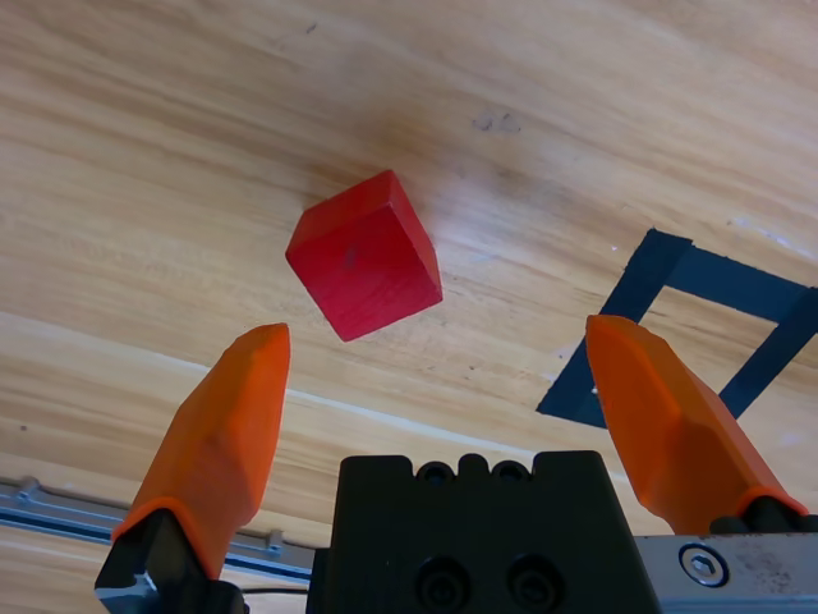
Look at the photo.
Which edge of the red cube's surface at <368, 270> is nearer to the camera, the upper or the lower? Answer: Upper.
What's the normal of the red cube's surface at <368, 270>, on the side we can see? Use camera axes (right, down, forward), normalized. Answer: [0.02, 0.49, -0.87]
